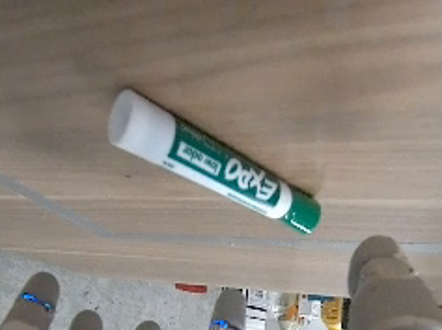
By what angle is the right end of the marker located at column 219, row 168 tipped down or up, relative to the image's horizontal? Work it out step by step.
Ends: right column 318, row 220; left column 111, row 111
Result: 28° down
